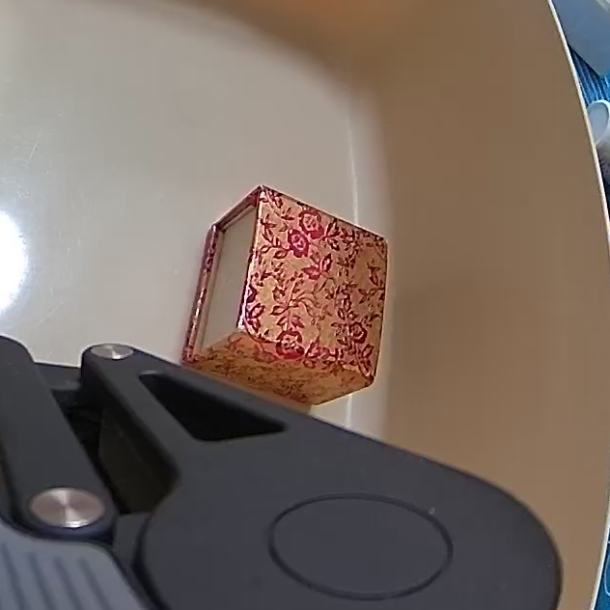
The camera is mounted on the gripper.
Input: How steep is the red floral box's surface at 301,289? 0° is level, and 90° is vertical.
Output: 1 degree
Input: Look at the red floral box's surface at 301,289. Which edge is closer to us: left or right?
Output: the left edge
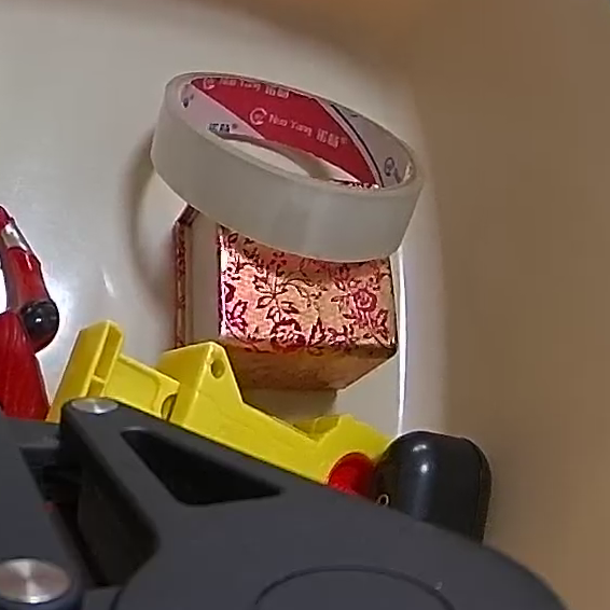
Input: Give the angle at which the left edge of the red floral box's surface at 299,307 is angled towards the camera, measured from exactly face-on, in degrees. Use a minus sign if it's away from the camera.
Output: 27
